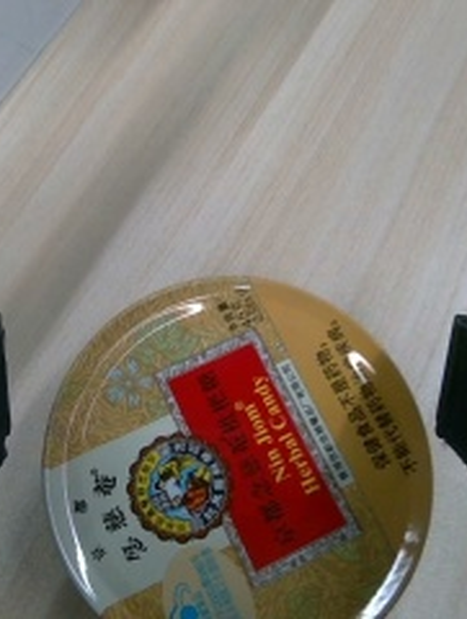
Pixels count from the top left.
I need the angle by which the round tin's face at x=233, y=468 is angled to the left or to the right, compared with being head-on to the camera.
7° right.
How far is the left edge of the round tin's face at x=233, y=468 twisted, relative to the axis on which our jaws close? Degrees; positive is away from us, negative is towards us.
-1
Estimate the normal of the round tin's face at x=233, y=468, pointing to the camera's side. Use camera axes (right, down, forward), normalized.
(0.12, -0.30, -0.94)
